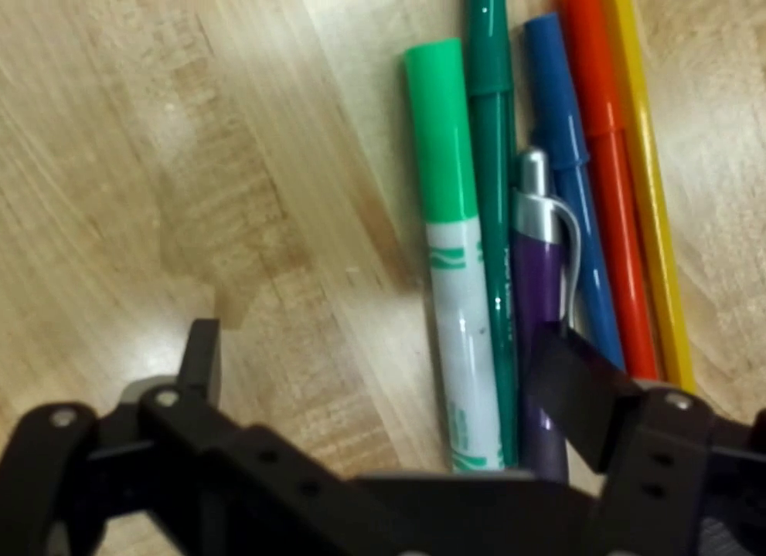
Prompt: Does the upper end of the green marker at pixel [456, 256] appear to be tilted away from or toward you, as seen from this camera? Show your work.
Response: Ends: upper [430, 43]; lower [481, 469]
Axis, lower to upper (right, down, forward): (-0.14, -0.95, -0.29)
Result: toward

